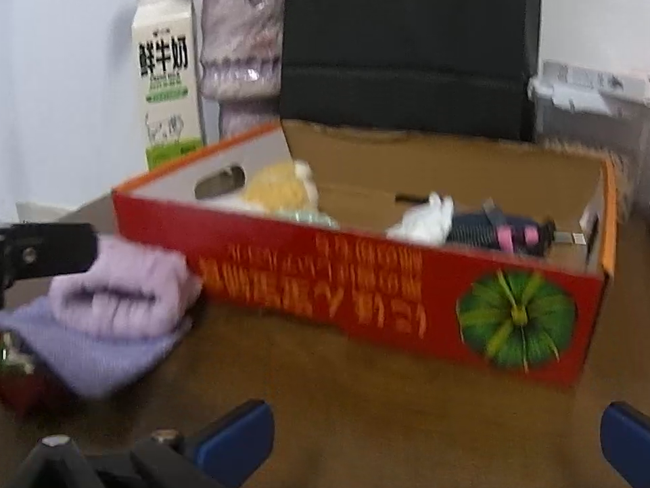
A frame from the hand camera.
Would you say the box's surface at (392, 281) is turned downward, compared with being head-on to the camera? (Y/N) Y
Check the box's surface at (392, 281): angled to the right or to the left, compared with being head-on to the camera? left
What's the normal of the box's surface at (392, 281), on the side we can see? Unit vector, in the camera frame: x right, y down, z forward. (-0.48, 0.43, -0.76)
